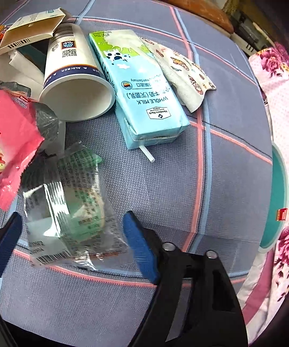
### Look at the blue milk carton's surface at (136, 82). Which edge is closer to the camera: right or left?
The left edge.

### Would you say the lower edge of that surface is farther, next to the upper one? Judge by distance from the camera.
No.

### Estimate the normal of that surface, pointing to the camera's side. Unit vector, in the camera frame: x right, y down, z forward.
x=0.27, y=-0.13, z=-0.95

